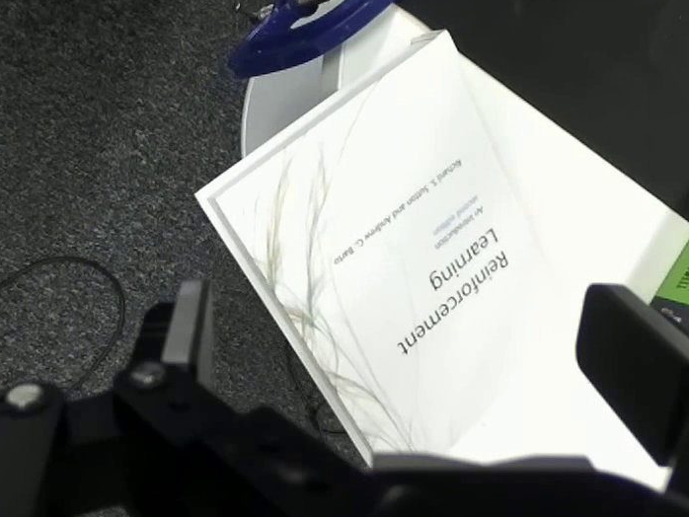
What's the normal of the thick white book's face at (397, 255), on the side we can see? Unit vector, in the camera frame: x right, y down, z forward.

(0.54, 0.15, -0.83)

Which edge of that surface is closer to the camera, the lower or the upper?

the upper edge

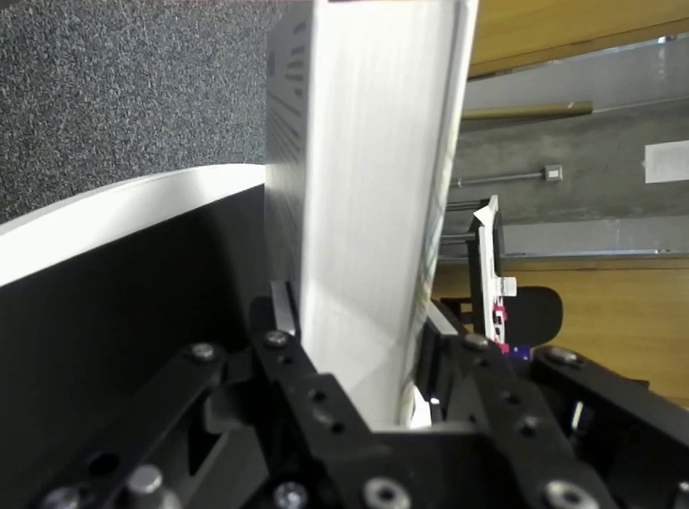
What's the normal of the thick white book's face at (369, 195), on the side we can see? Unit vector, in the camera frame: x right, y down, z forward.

(0.20, 0.34, -0.92)

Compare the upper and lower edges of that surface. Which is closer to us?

the upper edge

